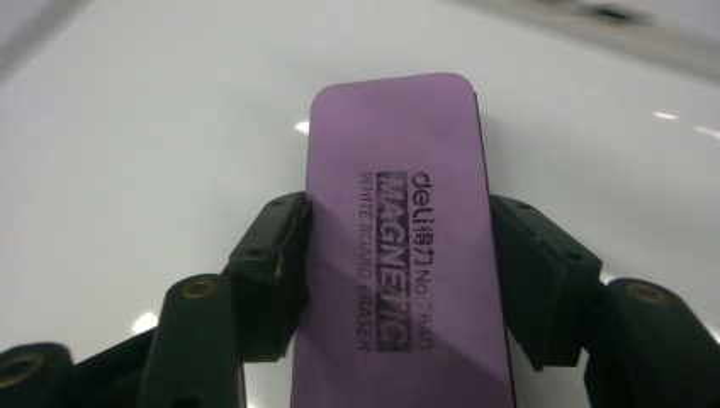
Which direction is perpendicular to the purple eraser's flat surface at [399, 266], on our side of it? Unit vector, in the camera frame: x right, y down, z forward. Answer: (-0.15, -0.31, -0.94)
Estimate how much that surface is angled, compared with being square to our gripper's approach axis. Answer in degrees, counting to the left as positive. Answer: 11
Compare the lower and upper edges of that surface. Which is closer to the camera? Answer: Lower.
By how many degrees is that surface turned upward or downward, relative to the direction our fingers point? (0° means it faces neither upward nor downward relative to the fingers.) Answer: Up by 36°.
